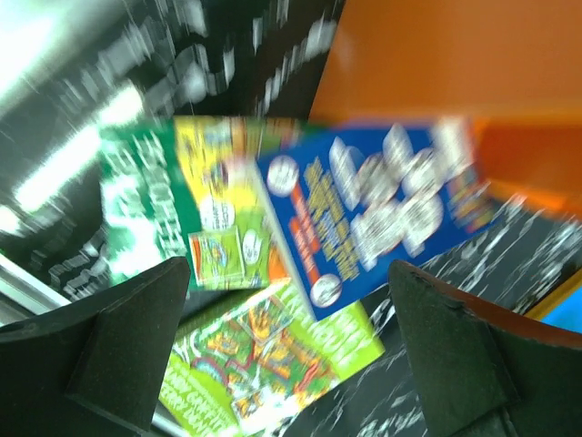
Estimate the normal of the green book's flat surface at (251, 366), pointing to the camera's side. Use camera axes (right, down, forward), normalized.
(0.26, 0.17, -0.95)
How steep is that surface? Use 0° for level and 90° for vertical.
4 deg
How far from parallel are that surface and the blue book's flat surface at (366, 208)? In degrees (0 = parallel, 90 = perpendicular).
11 deg
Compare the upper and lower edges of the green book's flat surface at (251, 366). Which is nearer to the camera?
upper
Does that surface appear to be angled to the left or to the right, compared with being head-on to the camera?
right
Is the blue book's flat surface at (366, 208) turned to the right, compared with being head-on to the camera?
yes
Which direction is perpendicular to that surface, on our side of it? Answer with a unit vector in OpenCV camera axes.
(0.34, 0.00, -0.94)
